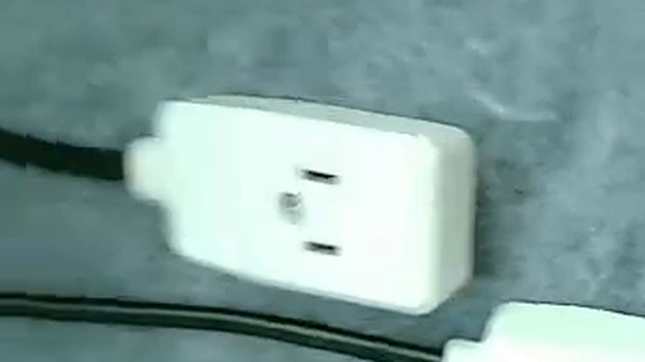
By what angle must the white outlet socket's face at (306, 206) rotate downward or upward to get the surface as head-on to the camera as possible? Turn it 19° upward.
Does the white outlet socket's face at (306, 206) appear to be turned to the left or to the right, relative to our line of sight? To the left.
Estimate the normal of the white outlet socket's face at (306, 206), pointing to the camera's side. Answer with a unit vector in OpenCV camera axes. x=-0.45, y=0.26, z=-0.86
